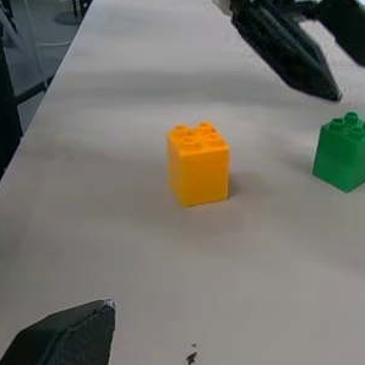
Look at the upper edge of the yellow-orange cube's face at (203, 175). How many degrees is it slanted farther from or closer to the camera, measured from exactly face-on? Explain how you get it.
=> Normal (right, down, forward): (0.30, 0.44, -0.85)
Result: 27° closer to the camera
